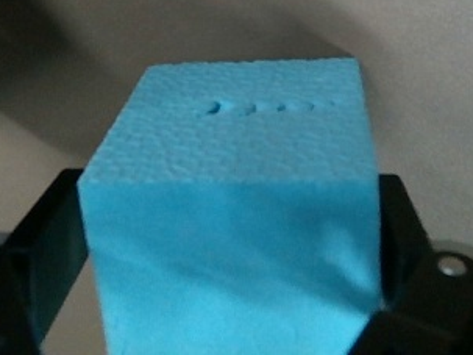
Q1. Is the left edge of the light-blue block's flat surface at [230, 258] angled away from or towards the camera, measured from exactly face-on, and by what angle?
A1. away by 6 degrees

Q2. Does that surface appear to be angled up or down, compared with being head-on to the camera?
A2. down

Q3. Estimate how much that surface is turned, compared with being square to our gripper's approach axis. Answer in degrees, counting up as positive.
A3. -8

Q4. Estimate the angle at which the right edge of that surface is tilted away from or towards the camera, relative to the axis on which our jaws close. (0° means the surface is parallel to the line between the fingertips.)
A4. towards by 2 degrees

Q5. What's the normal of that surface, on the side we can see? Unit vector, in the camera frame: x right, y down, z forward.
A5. (-0.08, 0.51, -0.86)

